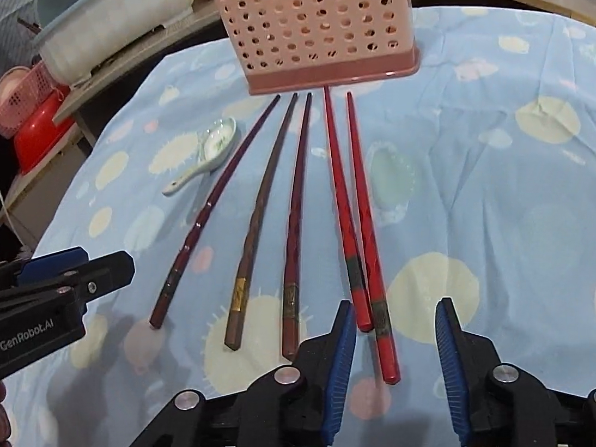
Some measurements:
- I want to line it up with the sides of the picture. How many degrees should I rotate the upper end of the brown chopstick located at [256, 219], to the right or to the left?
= turn it left by 14 degrees
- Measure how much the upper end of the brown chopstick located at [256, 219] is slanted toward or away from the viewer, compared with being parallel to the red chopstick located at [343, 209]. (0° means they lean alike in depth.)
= toward by 4 degrees
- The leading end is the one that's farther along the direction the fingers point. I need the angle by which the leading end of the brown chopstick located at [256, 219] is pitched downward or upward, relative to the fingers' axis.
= up by 37 degrees
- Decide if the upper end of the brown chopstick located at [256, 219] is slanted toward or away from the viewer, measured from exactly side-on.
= away
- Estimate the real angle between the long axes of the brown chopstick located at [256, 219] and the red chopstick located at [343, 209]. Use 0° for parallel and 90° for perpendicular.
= 10 degrees
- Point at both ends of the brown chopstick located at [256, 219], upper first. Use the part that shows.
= [296, 92] and [231, 349]
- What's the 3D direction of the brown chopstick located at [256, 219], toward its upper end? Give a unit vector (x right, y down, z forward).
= (0.13, -0.78, 0.62)
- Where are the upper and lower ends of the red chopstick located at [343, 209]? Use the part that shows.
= [326, 86] and [366, 332]
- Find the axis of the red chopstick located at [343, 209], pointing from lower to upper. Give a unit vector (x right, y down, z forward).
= (-0.04, -0.75, 0.66)
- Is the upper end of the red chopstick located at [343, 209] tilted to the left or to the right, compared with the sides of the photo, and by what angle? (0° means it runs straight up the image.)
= left by 9 degrees
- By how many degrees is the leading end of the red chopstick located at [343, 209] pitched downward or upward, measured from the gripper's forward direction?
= up by 37 degrees
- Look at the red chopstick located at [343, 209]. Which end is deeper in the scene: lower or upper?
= upper
